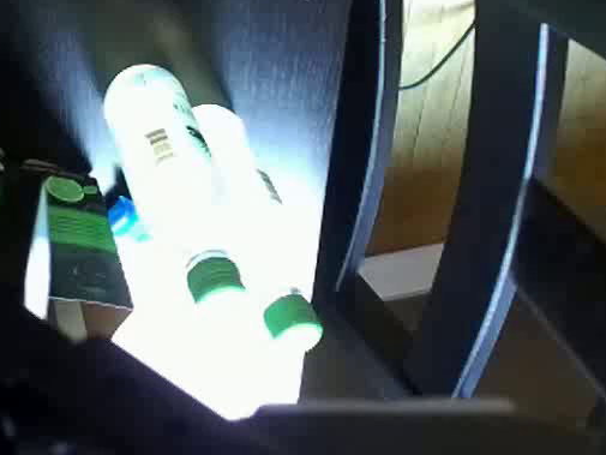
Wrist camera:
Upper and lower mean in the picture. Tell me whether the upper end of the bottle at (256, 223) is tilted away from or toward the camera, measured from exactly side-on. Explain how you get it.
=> Ends: upper (216, 100); lower (299, 353)
Axis, lower to upper (right, down, forward): [-0.27, -0.76, 0.59]
Result: away
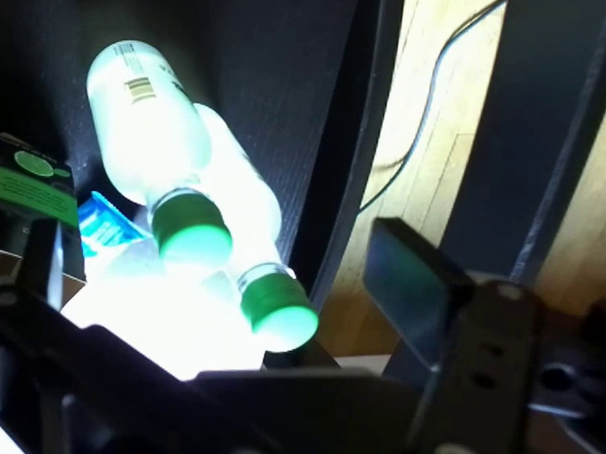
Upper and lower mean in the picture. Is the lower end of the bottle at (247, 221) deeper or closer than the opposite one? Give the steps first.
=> Ends: lower (287, 351); upper (209, 100)
Axis, upper to lower (right, down, forward): [0.26, 0.67, -0.70]
Result: closer
